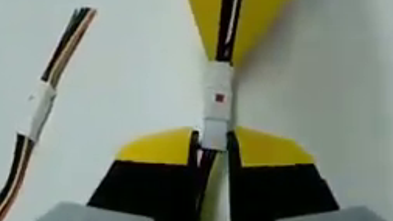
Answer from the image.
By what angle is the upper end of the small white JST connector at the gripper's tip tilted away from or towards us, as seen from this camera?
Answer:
Away from us by 31°.
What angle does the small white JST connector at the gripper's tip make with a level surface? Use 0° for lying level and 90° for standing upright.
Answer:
6°.
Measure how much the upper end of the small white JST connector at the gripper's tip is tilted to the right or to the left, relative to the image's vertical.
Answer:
To the right by 5°.
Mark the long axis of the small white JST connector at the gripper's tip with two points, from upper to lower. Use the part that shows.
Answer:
(221, 62) and (214, 151)
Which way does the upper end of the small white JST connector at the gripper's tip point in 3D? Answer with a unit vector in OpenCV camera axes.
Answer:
(0.11, -0.86, 0.49)
